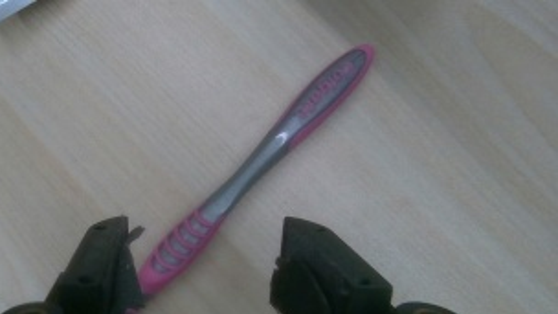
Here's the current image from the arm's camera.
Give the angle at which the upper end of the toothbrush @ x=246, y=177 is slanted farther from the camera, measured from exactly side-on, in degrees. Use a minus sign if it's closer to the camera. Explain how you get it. Ends: upper x=370, y=45; lower x=140, y=289
Axis, lower to upper (right, down, forward): x=0.64, y=-0.70, z=0.30
Result: 15
